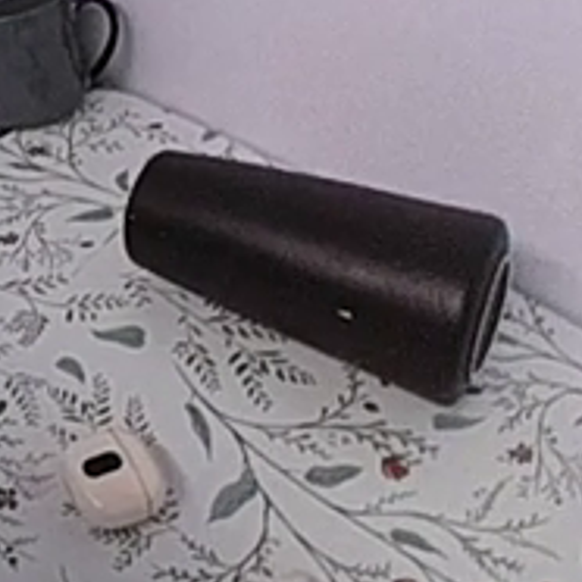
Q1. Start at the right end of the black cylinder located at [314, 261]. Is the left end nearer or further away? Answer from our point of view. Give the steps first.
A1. Ends: left [130, 198]; right [496, 329]
Axis, right to left (right, down, forward): (-0.87, -0.31, 0.39)
Result: further away

